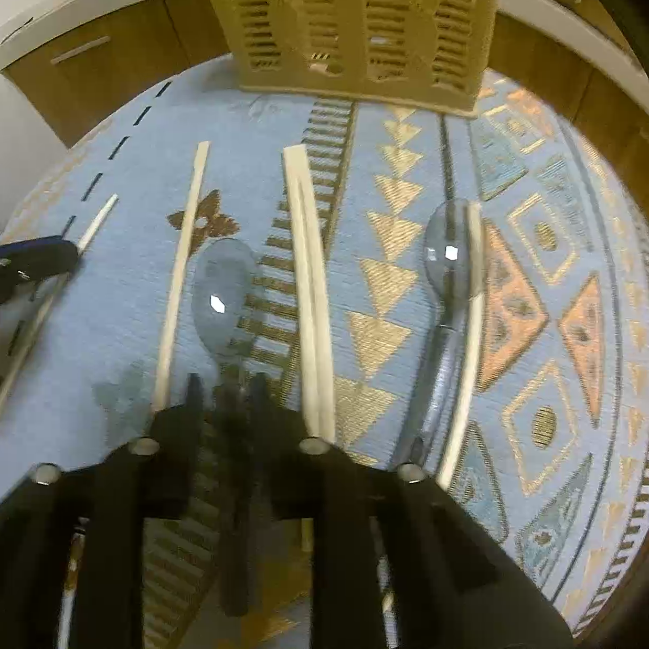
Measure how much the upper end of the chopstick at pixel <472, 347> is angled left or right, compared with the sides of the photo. 7° right
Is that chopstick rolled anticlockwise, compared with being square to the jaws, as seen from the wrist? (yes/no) No
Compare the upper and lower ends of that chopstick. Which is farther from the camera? The upper end
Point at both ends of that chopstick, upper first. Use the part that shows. <473, 202> and <439, 488>
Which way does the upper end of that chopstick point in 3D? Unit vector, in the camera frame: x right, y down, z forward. x=0.25, y=-0.92, z=0.29
